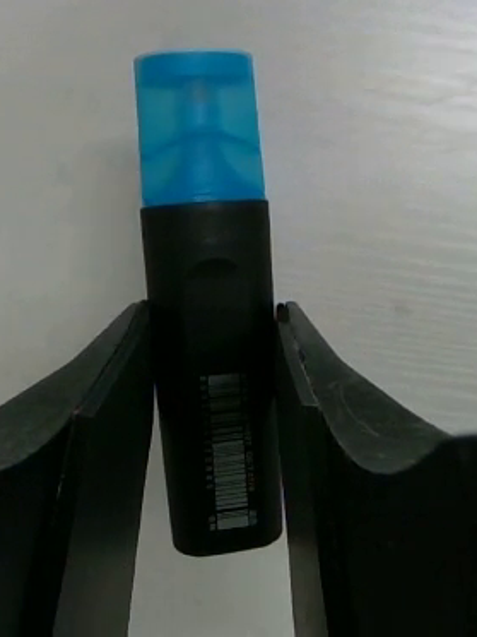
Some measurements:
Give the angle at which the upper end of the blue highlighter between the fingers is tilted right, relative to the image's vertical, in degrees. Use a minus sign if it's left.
-4
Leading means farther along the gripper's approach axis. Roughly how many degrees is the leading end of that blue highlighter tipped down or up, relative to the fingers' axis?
Up by 39°.
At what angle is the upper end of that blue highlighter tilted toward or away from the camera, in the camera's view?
Toward the camera by 4°.
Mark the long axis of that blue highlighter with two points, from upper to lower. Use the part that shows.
(191,50) and (229,553)
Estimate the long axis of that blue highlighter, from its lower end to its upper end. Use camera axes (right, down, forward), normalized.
x=-0.08, y=-0.99, z=-0.10
